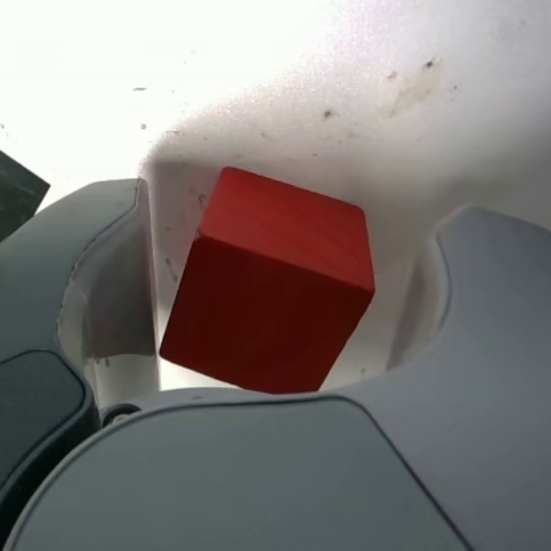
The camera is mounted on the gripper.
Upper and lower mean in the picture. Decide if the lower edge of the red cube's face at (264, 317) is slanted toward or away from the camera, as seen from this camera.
away
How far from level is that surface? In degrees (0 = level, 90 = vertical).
4°
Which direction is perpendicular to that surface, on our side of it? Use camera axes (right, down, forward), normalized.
[-0.05, 0.50, -0.87]
